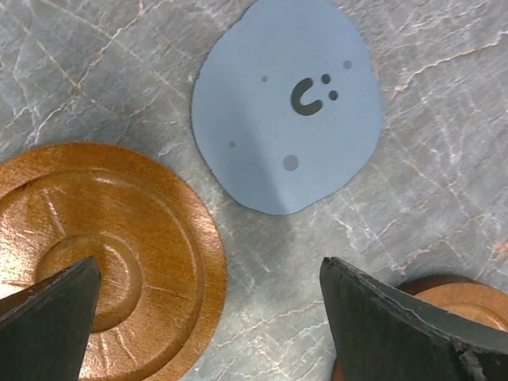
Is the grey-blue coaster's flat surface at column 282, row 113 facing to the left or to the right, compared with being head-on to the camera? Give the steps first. Normal (right, down, forward): x=0.28, y=0.06, z=-0.96
Result: right
